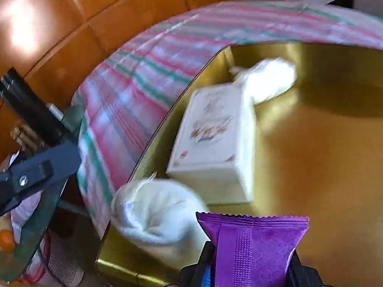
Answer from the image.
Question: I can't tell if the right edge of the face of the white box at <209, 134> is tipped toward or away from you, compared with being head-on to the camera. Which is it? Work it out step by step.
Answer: Normal (right, down, forward): x=-0.38, y=-0.63, z=-0.68
Result: toward

